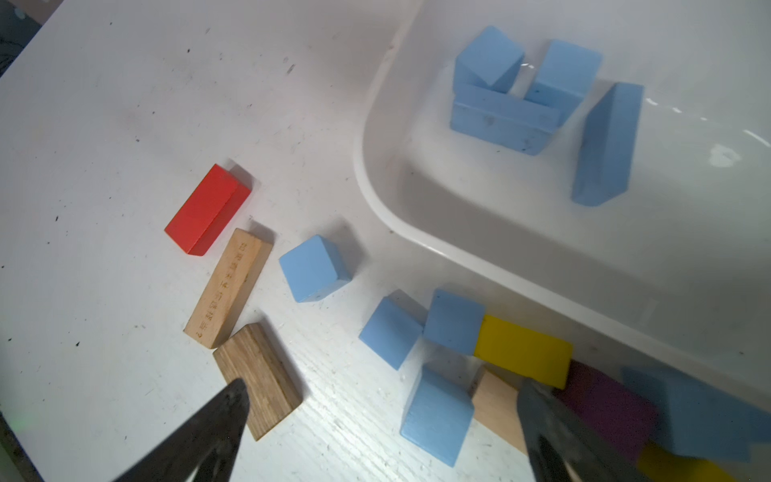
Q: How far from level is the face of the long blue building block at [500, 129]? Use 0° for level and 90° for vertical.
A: 89 degrees.
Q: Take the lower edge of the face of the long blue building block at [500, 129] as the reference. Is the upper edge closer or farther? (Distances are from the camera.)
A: Closer.
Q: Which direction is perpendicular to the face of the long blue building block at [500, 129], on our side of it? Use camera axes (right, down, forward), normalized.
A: x=-0.41, y=0.91, z=-0.12
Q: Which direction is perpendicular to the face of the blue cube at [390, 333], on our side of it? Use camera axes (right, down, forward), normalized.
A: x=-0.14, y=-0.18, z=-0.97
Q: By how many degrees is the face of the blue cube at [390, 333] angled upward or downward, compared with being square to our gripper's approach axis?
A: Up by 37 degrees.
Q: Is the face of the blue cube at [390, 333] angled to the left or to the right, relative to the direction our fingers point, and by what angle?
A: Left by 10 degrees.
